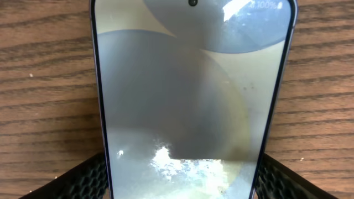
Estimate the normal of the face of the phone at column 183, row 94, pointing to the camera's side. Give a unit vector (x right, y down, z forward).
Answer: (-0.03, 0.35, -0.94)
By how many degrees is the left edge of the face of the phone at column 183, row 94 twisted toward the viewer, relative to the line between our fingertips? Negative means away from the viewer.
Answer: -1
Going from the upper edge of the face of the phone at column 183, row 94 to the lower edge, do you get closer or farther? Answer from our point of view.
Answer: farther
